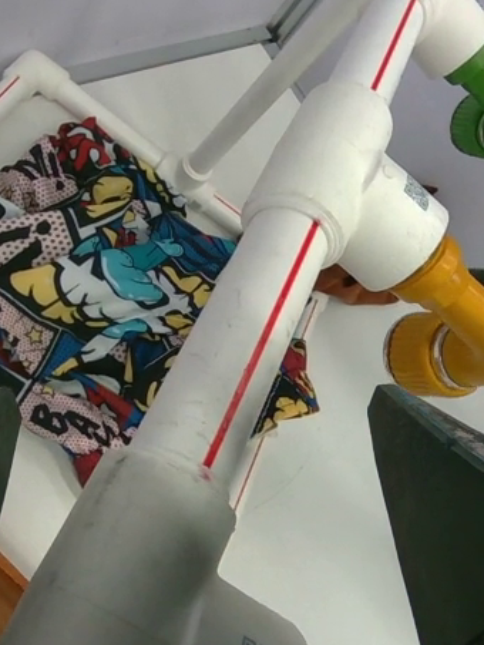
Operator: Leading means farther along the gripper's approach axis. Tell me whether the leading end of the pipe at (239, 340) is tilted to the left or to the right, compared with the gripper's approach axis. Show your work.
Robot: Ends: upper (296, 211); lower (182, 471)
Axis, lower to upper (right, down, forward): x=0.32, y=-0.73, z=0.60
Fingers: x=-0.05, y=-0.78, z=0.63
Result: To the right.
